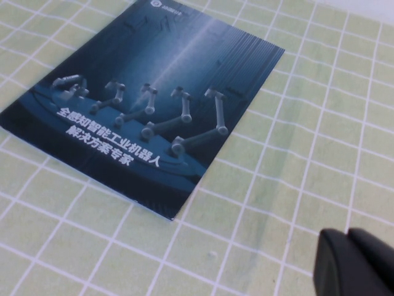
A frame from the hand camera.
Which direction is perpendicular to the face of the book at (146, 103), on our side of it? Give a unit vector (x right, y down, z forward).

x=0.11, y=-0.59, z=-0.80

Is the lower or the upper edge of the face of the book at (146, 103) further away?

the upper edge

